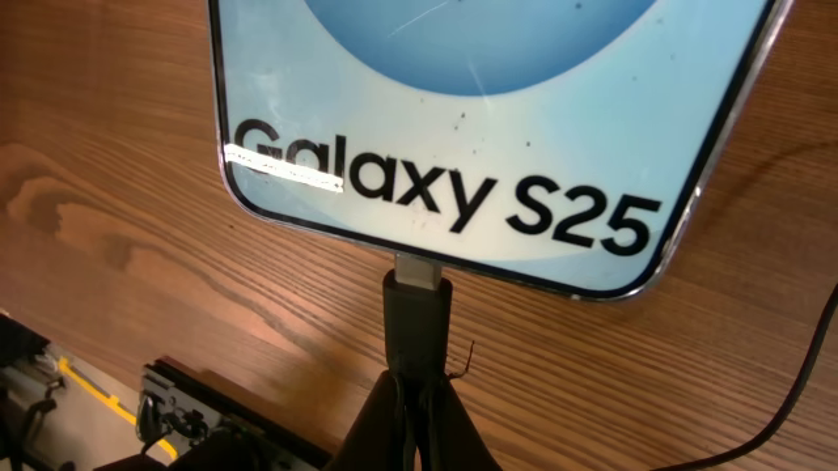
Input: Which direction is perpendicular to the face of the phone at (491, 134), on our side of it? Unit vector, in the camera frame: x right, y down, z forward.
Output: x=-0.24, y=0.34, z=-0.91
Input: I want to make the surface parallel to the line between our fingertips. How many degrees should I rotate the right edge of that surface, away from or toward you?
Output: turn it 14° away from me
